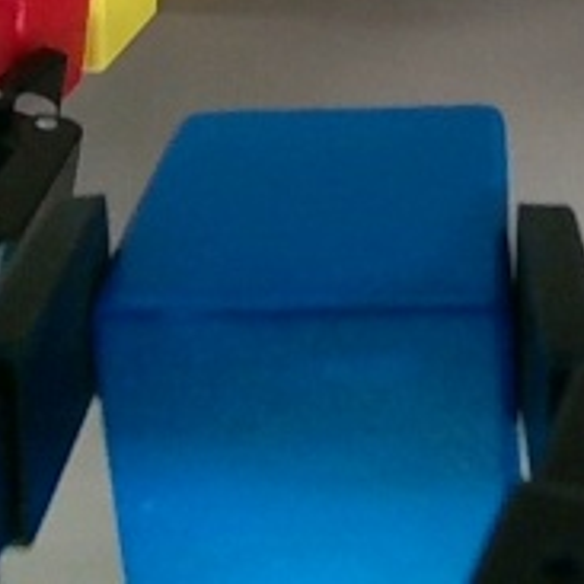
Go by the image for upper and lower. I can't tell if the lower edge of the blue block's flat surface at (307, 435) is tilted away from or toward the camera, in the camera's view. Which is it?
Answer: Away.
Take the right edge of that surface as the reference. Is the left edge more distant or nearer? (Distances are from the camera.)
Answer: More distant.
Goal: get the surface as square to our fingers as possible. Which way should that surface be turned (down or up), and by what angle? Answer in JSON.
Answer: {"turn": "up", "degrees": 1}
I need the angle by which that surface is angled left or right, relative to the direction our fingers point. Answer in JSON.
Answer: {"direction": "left", "degrees": 5}
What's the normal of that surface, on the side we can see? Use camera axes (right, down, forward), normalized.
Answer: (-0.15, 0.47, -0.87)
